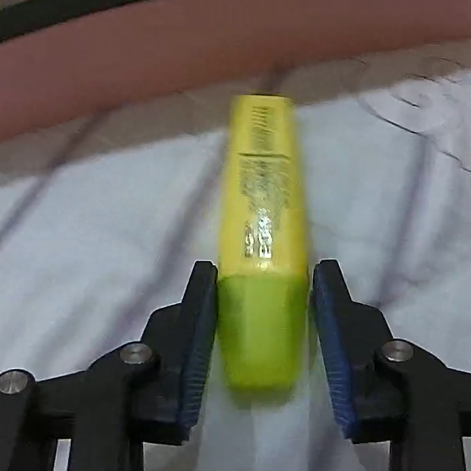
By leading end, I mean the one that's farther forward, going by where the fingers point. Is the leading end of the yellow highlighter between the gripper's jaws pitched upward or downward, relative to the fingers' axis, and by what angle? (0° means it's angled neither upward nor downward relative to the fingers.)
up by 38°

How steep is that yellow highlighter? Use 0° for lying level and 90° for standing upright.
1°

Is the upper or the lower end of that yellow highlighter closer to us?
lower

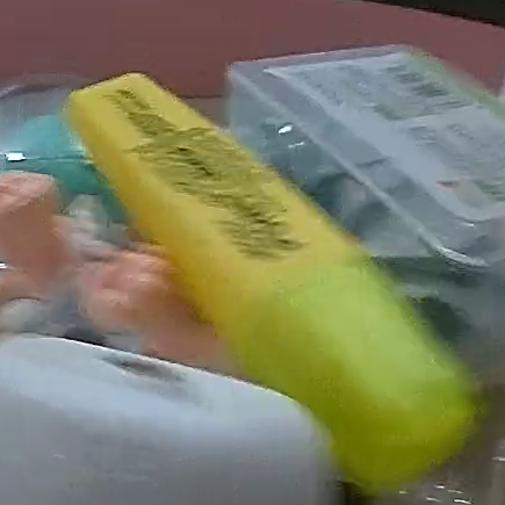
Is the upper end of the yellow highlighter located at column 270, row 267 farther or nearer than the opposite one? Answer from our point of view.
farther

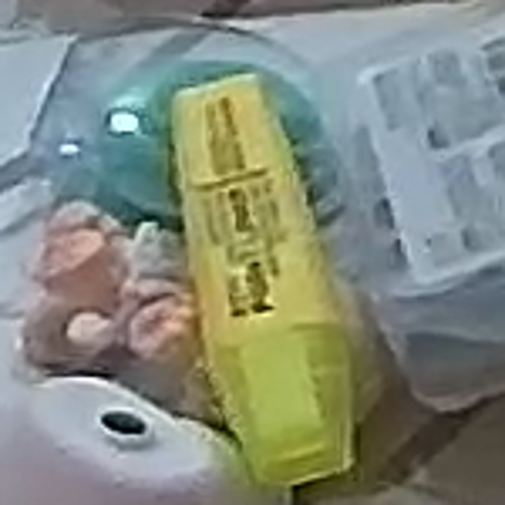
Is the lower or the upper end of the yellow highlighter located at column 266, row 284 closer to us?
lower

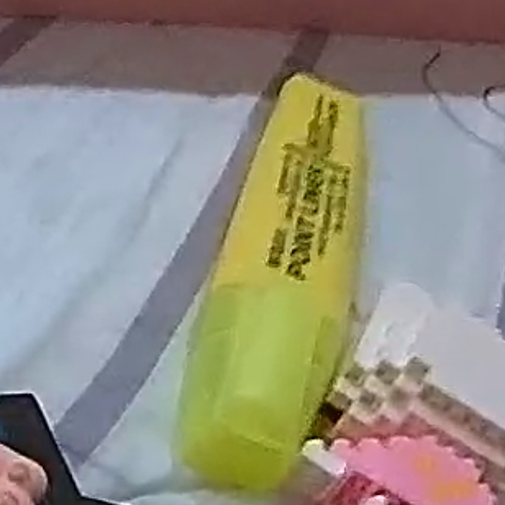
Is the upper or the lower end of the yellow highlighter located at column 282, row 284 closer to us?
lower

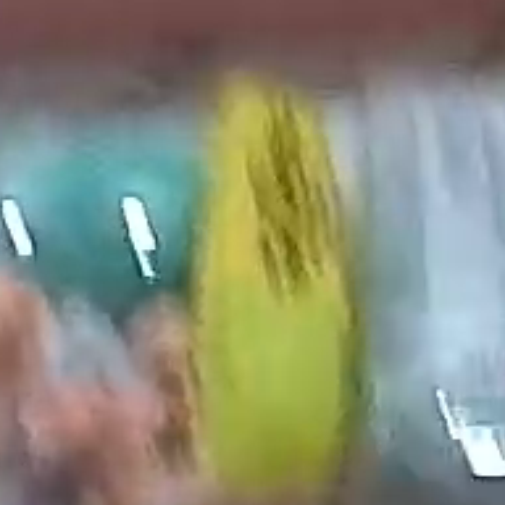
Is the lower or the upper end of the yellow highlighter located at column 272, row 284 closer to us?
lower

